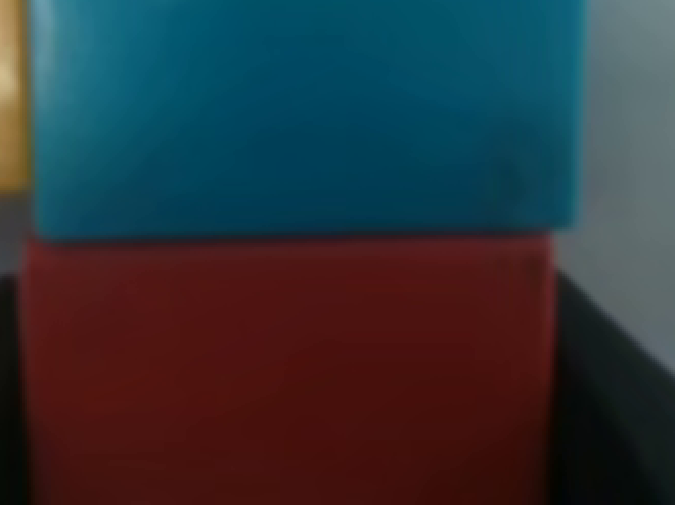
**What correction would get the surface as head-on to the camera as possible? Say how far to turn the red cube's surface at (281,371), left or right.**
turn it left by 5 degrees

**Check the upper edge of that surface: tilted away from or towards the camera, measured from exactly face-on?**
towards

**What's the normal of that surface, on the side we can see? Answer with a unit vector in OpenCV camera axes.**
[0.12, 0.36, -0.93]

